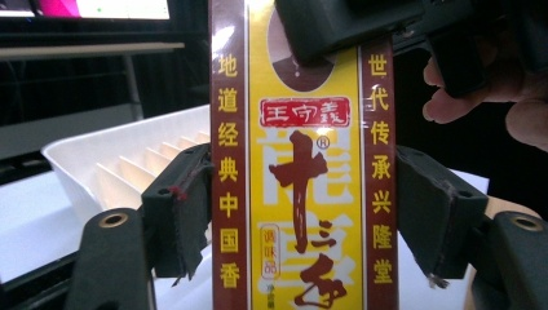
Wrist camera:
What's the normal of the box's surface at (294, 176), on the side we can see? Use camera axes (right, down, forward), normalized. x=-0.03, y=-0.02, z=-1.00
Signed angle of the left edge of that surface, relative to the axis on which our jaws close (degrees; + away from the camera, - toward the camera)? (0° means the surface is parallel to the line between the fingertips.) 2
